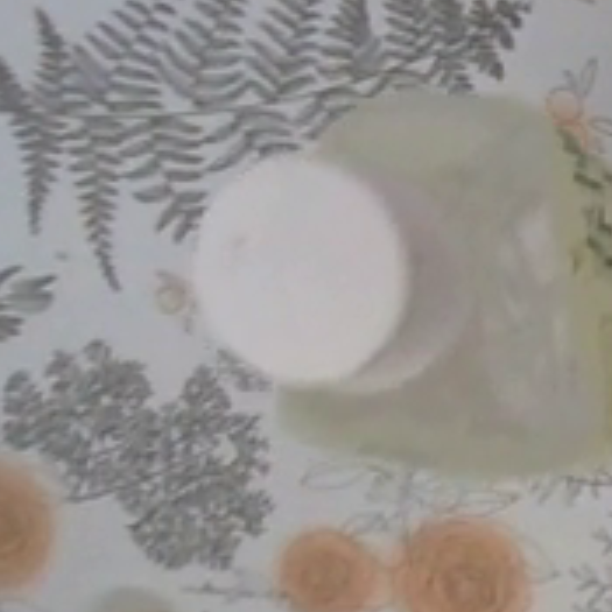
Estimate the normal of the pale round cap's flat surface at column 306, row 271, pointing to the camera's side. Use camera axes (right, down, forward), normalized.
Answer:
[-0.43, -0.06, -0.90]
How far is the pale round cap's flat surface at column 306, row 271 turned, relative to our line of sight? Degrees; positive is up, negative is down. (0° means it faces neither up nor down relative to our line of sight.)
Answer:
5
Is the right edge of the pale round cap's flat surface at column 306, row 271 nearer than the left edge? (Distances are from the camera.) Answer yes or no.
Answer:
Yes.
